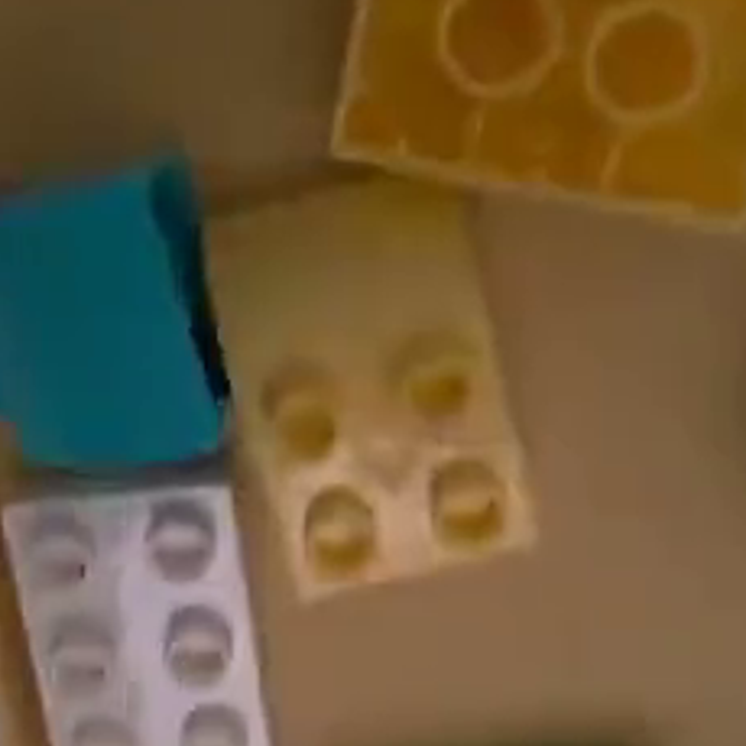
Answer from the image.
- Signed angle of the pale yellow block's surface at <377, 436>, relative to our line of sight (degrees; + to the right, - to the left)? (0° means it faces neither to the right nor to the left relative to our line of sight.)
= 1
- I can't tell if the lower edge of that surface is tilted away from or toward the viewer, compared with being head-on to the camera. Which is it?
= Away
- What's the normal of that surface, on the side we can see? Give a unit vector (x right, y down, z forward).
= (0.01, 0.18, -0.98)
